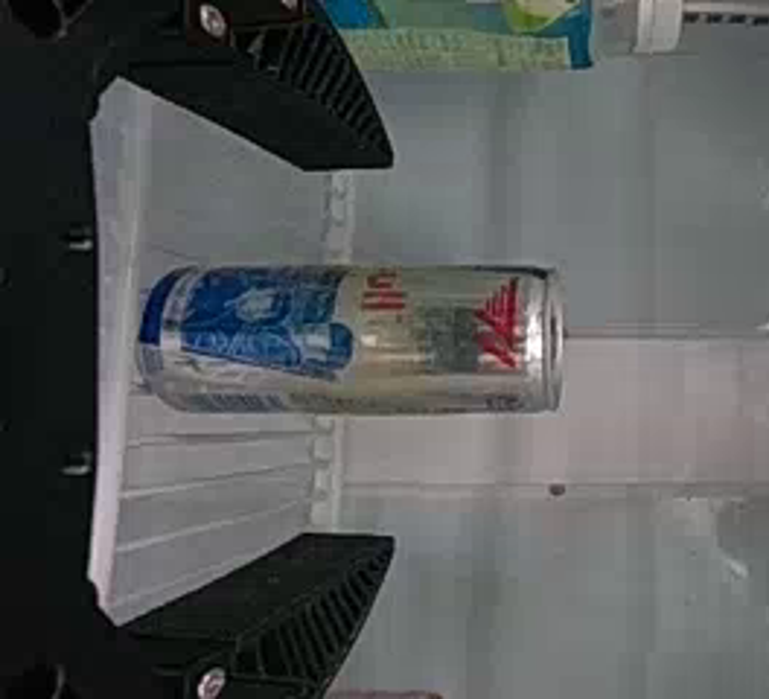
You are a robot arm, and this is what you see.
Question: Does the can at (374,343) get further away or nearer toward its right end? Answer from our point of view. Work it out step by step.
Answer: Ends: right (563,342); left (138,343)
Axis, left to right (right, down, forward): x=0.96, y=0.00, z=-0.29
Result: nearer

